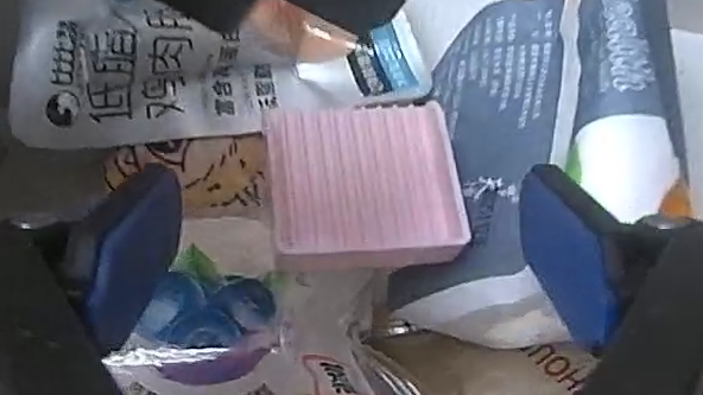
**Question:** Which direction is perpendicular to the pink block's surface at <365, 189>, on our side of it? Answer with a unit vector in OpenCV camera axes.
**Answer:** x=-0.03, y=-0.52, z=-0.86

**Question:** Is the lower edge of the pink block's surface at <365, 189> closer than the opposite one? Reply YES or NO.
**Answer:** YES

